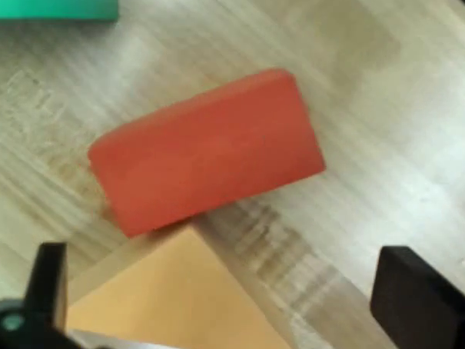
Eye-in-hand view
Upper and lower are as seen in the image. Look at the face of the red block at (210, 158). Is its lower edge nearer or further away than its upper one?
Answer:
Further away.
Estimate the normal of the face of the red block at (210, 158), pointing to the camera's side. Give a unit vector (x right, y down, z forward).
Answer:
x=0.06, y=0.18, z=-0.98
